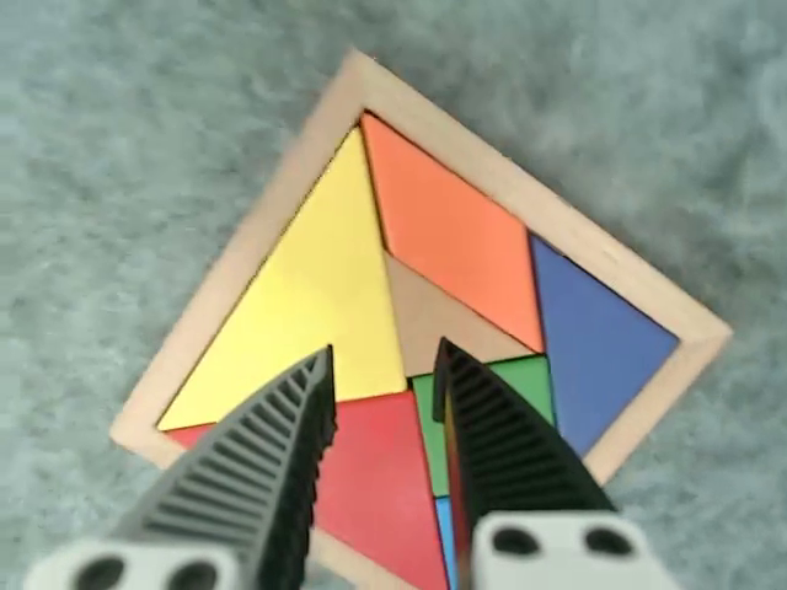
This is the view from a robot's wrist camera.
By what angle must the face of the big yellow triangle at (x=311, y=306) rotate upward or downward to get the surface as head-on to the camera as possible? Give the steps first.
Normal (right, down, forward): (0.04, 0.23, -0.97)
Result: turn it upward by 14°
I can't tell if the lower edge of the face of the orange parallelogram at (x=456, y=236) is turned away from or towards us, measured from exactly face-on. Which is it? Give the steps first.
Normal (right, down, forward): (0.03, 0.26, -0.97)
Result: away from us
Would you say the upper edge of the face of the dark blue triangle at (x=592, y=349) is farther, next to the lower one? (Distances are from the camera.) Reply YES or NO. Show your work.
Normal (right, down, forward): (0.01, 0.27, -0.96)
Result: NO
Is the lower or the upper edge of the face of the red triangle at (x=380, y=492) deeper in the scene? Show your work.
Normal (right, down, forward): (0.01, 0.28, -0.96)
Result: the lower edge
